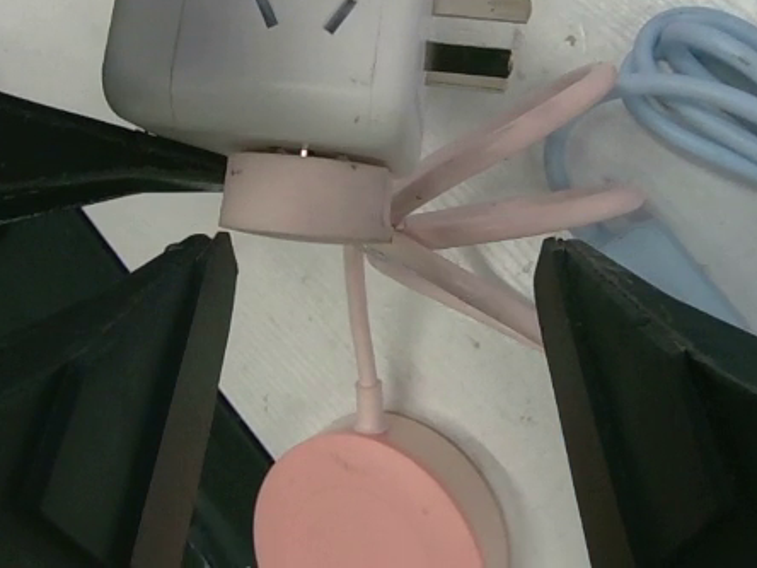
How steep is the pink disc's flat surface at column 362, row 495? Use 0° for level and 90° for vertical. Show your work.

Normal (right, down, forward): (-0.36, 0.17, -0.92)
Up: (-0.44, 0.17, -0.88)
Result: 5 degrees

